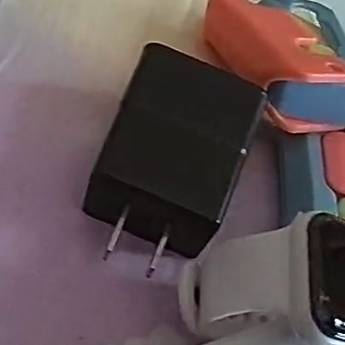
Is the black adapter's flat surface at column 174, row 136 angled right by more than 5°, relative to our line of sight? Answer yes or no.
yes
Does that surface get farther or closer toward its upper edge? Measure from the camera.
farther
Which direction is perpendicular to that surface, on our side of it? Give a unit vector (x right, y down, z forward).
(0.22, -0.47, -0.85)
